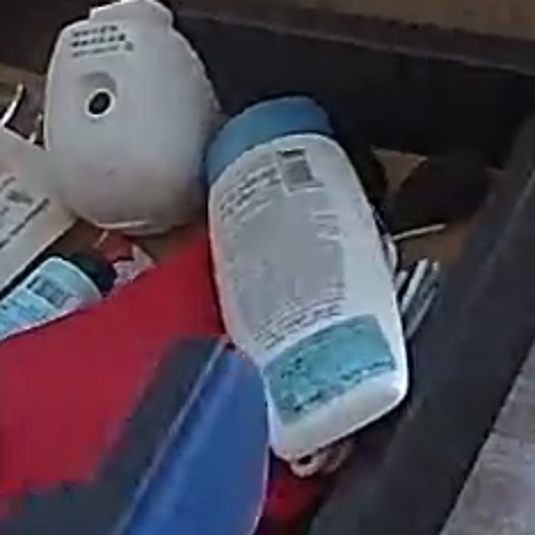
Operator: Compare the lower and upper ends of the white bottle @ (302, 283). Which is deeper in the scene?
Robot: The upper end.
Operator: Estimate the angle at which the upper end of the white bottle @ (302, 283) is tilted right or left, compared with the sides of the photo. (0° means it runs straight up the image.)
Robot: 17° left.
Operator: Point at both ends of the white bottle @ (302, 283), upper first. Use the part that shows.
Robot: (251, 105) and (358, 460)
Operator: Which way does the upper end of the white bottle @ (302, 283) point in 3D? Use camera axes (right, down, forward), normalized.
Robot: [-0.15, -0.59, 0.79]
